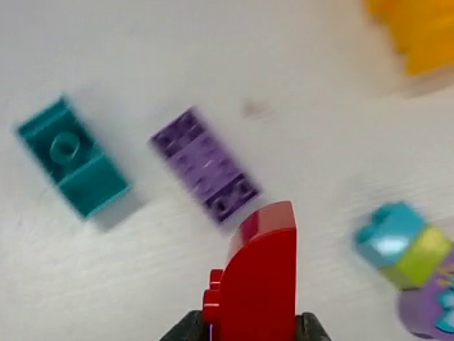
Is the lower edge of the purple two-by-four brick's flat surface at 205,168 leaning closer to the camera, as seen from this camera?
Yes
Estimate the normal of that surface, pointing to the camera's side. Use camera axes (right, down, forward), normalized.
x=0.01, y=-0.25, z=-0.97
